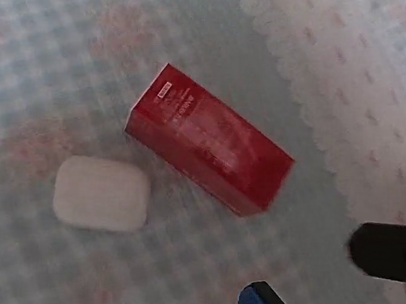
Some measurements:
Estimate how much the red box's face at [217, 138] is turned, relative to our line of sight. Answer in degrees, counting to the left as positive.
-19
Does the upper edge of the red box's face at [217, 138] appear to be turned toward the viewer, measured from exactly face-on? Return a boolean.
false
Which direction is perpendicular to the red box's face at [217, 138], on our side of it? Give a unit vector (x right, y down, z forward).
x=0.28, y=-0.26, z=-0.92
